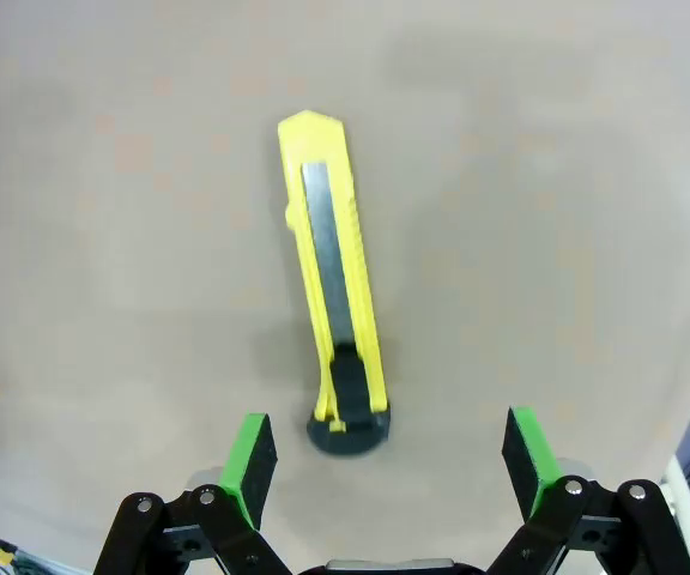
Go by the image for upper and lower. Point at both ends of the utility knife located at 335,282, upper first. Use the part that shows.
311,110 and 365,453

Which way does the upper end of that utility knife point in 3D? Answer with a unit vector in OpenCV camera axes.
[-0.15, -0.94, -0.30]

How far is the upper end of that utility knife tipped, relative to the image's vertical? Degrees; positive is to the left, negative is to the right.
9

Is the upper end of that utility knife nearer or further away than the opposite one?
Nearer

